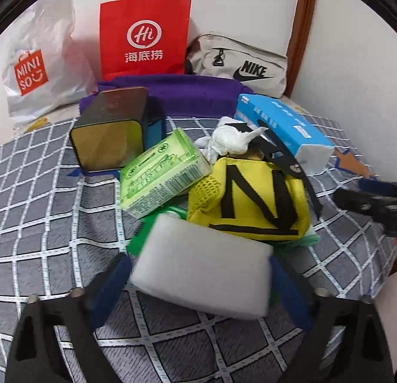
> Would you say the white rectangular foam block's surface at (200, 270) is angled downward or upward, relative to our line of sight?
Up
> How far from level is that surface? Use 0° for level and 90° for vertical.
4 degrees
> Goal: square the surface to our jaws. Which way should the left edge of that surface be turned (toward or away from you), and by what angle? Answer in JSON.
{"turn": "away", "degrees": 6}
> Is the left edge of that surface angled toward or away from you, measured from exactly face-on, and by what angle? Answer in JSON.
{"direction": "toward", "degrees": 7}
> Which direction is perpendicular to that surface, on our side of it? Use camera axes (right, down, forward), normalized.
x=0.11, y=-0.62, z=-0.78
